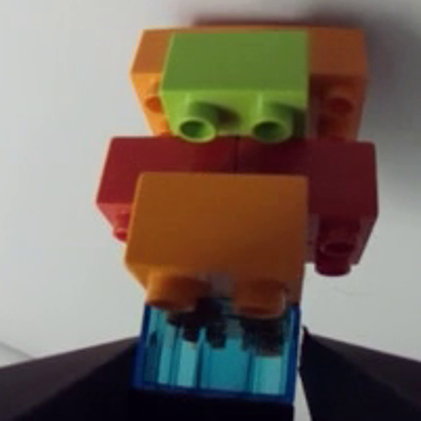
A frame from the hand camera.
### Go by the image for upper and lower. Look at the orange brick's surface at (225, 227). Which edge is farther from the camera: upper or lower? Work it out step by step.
Normal (right, down, forward): (-0.09, -0.40, -0.91)
Result: The upper edge.

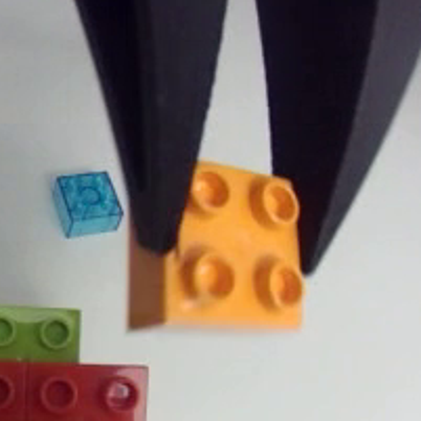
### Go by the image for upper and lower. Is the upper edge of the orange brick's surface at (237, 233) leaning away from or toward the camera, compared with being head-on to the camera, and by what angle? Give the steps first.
Normal (right, down, forward): (0.47, -0.33, -0.82)
Result: 20° away from the camera.

